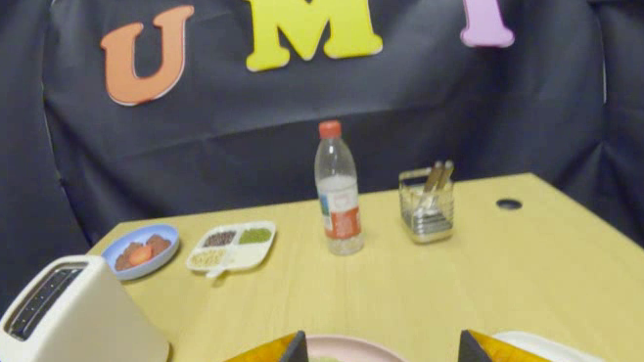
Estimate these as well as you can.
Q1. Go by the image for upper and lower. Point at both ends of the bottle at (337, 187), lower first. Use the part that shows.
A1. (347, 254) and (330, 120)

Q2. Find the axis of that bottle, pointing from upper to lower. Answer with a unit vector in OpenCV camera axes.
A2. [0.12, 0.97, 0.23]

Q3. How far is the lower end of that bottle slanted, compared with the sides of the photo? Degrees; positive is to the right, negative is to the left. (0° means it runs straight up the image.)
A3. 7

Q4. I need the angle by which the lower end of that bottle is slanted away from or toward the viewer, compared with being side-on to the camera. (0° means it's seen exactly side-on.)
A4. away by 16°

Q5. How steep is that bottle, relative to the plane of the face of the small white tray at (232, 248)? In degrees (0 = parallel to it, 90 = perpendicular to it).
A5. 82°

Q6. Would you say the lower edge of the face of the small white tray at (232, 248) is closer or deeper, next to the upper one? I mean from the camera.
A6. closer

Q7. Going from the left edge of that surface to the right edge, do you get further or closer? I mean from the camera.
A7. closer

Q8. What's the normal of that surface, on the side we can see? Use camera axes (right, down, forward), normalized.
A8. [-0.13, -0.92, -0.36]

